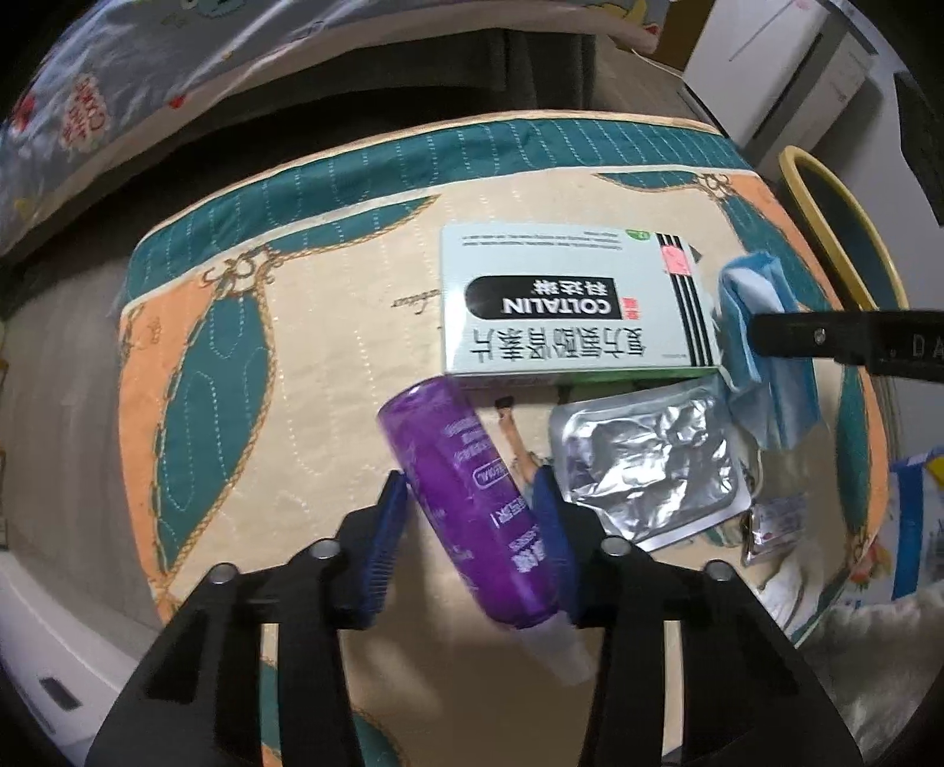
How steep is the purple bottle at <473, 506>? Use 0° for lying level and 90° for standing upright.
1°
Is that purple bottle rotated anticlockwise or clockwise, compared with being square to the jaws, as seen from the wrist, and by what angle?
31° anticlockwise
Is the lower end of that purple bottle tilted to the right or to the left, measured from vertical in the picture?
right
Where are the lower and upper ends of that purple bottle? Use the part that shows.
<538, 624> and <412, 385>
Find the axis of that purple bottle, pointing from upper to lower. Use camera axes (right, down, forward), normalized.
[0.46, 0.86, -0.22]
